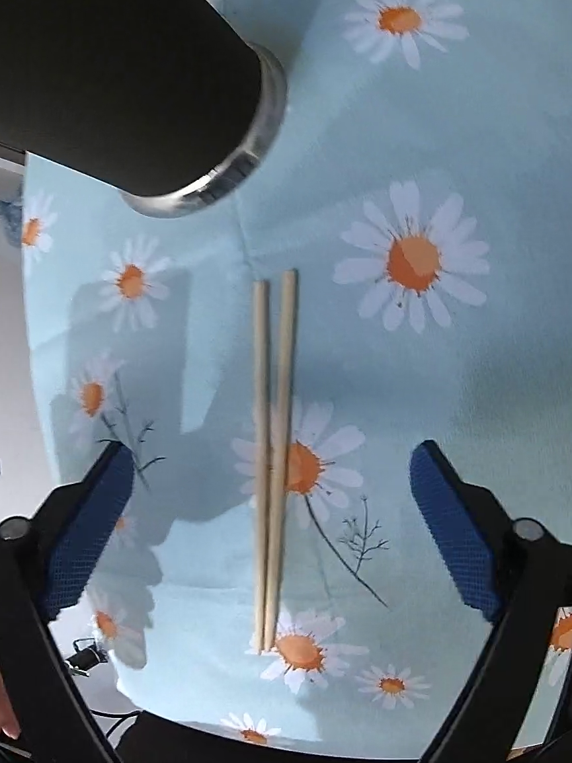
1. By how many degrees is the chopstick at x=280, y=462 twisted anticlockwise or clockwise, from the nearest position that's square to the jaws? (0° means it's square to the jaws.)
3° clockwise
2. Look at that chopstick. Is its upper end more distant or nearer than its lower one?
nearer
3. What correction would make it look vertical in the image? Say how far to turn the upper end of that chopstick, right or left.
turn it 3° left
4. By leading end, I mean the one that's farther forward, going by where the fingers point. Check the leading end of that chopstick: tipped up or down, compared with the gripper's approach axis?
up
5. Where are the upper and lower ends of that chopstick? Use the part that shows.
x=289, y=269 and x=268, y=651
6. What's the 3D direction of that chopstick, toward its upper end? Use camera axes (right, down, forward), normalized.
(0.05, -1.00, -0.07)
